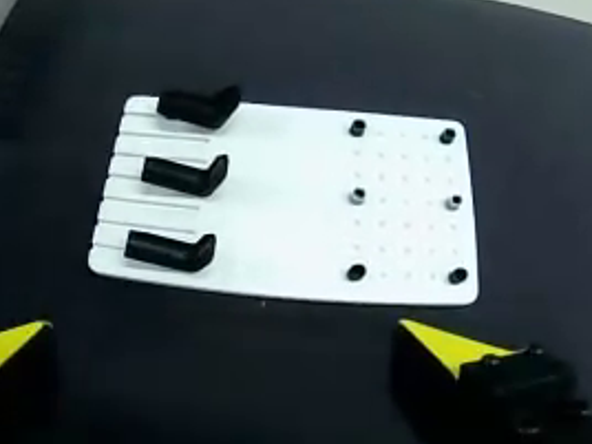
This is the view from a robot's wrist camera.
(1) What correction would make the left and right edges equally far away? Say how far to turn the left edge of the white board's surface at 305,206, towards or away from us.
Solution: turn it 6° away from us
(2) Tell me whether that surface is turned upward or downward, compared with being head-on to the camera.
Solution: upward
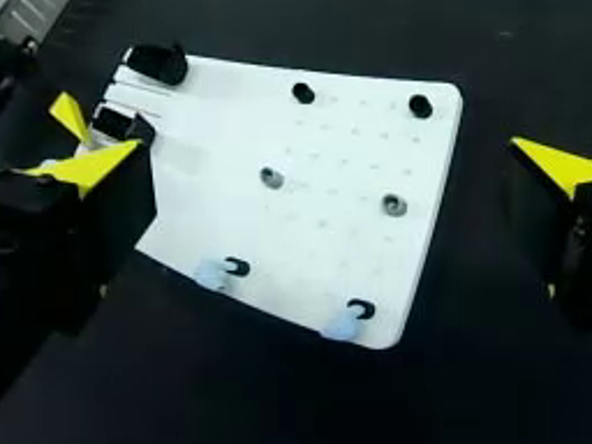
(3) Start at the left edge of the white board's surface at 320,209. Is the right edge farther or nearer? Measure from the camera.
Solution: nearer
